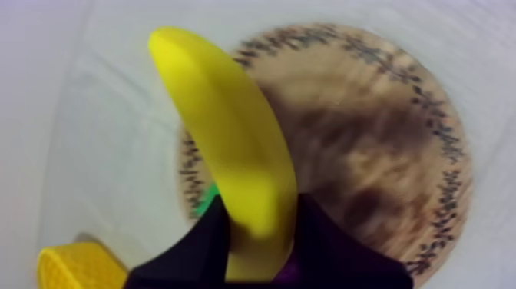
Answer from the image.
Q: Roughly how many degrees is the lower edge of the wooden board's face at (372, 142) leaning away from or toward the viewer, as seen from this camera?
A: 6 degrees away from the viewer
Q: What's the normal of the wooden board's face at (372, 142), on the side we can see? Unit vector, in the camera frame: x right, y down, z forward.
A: x=-0.37, y=0.12, z=-0.92
